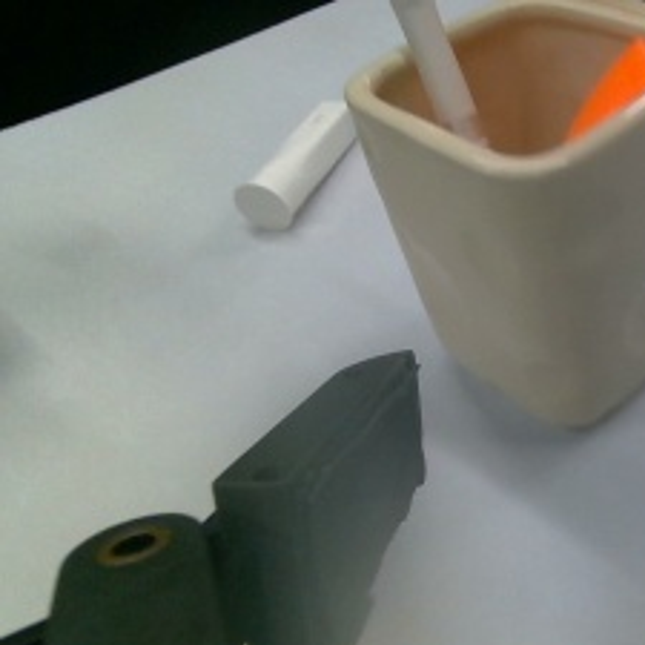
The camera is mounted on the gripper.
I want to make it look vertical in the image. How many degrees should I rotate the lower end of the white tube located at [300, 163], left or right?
turn it 40° right
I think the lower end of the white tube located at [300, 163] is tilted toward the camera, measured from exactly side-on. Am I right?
yes
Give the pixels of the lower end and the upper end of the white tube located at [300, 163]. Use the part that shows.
[253, 221] and [348, 106]
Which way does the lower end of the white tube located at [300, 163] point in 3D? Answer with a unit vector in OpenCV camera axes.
x=-0.38, y=0.70, z=-0.60
